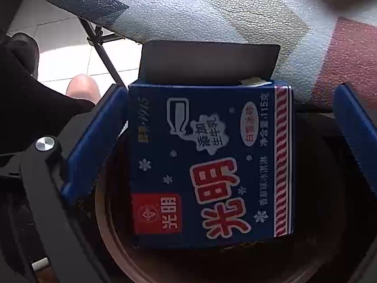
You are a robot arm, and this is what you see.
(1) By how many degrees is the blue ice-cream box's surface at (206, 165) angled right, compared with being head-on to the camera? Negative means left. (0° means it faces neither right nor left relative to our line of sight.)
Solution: 6
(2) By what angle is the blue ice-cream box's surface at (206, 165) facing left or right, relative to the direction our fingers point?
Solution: 13° right
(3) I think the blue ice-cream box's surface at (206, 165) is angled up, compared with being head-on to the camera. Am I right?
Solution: No
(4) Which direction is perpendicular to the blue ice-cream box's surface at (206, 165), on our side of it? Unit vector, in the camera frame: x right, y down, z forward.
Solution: (0.04, 0.18, -0.98)
